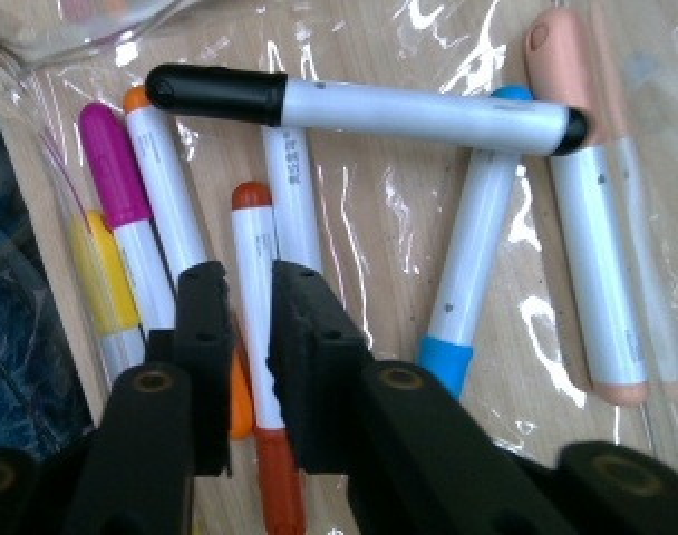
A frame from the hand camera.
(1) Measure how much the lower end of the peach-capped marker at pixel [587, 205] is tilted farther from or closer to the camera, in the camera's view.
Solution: 5° farther.
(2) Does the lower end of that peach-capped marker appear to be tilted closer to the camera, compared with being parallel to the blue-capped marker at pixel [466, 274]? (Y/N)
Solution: N
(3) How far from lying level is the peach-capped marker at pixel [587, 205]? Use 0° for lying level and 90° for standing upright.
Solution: 1°.
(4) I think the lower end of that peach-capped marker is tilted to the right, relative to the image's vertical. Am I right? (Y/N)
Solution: Y
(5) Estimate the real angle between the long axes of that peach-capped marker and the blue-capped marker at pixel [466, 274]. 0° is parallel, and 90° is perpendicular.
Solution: 26°.
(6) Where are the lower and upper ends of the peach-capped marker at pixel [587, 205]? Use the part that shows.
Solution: [621, 404] and [554, 7]
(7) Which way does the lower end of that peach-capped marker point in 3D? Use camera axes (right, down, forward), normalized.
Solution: [0.19, 0.97, 0.12]
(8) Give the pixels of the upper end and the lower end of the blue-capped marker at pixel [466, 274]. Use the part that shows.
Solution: [498, 151] and [434, 391]
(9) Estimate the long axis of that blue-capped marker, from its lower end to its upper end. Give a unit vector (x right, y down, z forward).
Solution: [0.24, -0.97, 0.01]
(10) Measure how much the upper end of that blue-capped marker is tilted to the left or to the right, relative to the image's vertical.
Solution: 15° right.
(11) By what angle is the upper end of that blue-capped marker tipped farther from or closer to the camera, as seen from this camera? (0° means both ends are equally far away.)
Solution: 3° farther.
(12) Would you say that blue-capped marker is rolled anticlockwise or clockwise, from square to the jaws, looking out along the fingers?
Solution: Clockwise.
